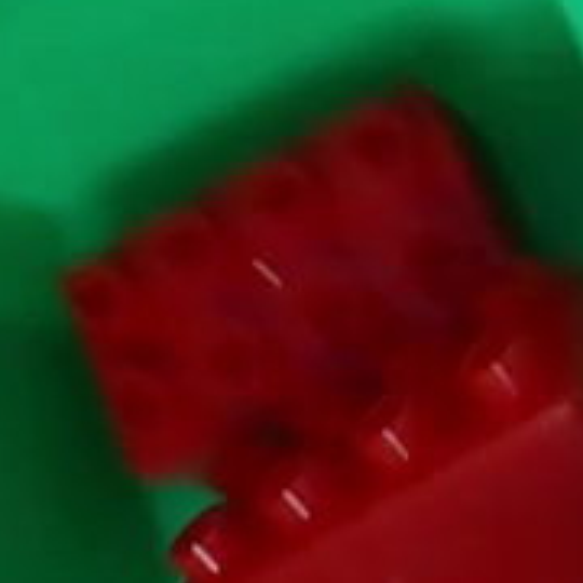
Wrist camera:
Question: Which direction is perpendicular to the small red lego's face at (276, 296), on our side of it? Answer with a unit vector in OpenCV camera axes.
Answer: x=-0.40, y=-0.07, z=-0.91

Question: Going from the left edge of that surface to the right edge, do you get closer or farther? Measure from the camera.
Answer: Closer

